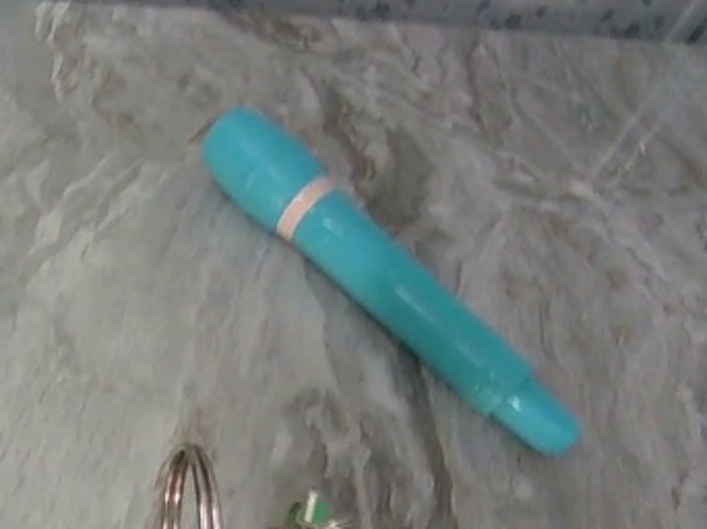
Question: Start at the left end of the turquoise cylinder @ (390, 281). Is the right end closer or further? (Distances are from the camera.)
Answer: Closer

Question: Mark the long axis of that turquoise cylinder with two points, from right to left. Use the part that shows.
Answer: (570, 448) and (215, 121)

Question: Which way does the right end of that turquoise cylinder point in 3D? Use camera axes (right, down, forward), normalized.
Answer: [0.72, 0.67, -0.21]

